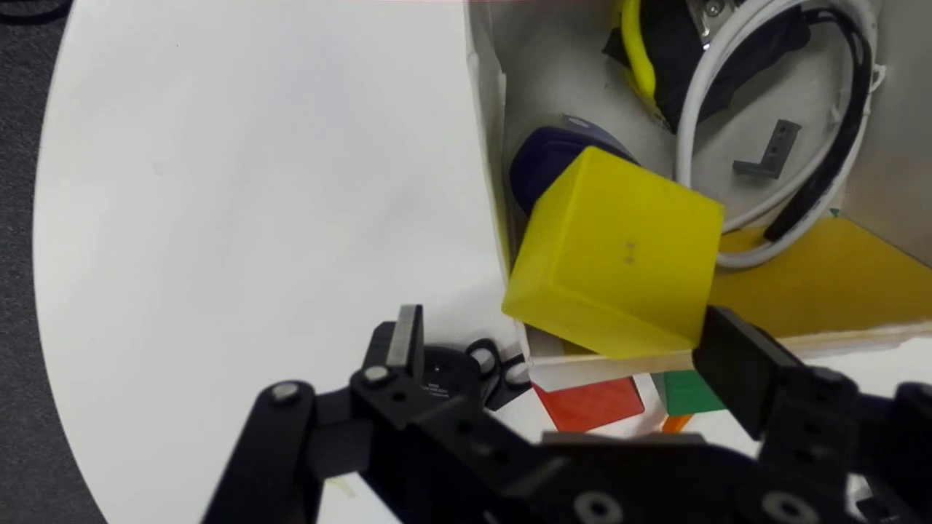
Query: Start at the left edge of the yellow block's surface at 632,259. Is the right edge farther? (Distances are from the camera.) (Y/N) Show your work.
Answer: Normal (right, down, forward): [0.22, -0.16, -0.96]
Result: Y
